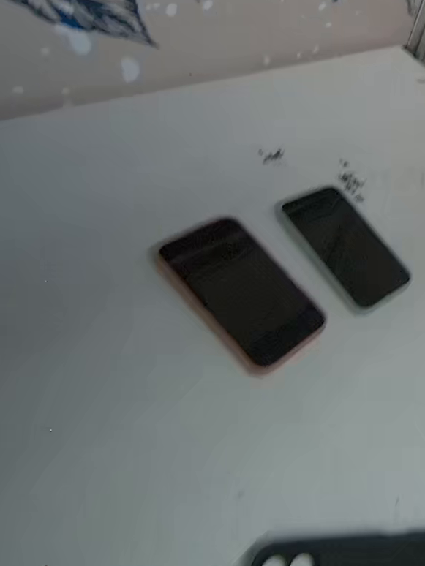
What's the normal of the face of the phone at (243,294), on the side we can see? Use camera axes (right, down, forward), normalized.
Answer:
[0.07, -0.57, -0.82]
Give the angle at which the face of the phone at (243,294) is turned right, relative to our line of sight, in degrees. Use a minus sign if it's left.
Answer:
7
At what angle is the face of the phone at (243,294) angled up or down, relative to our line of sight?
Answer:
up by 34 deg
